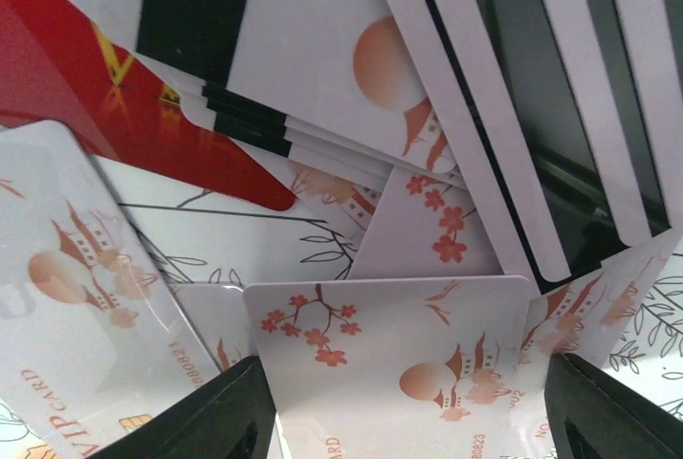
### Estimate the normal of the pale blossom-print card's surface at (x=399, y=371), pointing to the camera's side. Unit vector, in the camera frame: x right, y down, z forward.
x=-0.13, y=0.50, z=-0.86

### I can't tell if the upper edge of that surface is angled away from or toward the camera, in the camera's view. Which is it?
toward

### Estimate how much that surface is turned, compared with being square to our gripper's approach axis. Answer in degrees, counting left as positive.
-2

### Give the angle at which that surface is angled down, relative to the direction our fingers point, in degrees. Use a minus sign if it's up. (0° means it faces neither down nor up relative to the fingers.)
5

